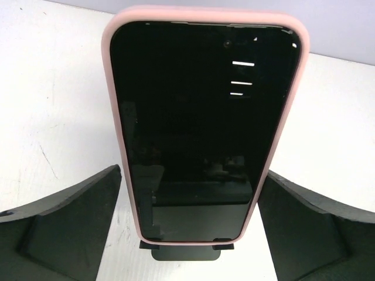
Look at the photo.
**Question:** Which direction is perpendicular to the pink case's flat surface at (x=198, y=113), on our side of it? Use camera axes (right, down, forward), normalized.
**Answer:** x=-0.01, y=0.62, z=-0.79

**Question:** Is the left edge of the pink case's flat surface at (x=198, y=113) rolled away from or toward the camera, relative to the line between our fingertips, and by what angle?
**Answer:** 0°

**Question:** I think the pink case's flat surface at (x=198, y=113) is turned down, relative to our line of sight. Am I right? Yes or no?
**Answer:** yes

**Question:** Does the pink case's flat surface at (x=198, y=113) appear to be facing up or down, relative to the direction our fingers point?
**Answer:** up

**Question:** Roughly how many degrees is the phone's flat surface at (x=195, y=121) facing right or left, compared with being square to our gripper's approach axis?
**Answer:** 0°

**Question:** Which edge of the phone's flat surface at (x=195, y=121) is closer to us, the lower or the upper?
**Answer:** upper

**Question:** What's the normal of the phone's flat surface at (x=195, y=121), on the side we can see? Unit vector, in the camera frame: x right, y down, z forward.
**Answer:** x=-0.01, y=0.62, z=-0.79

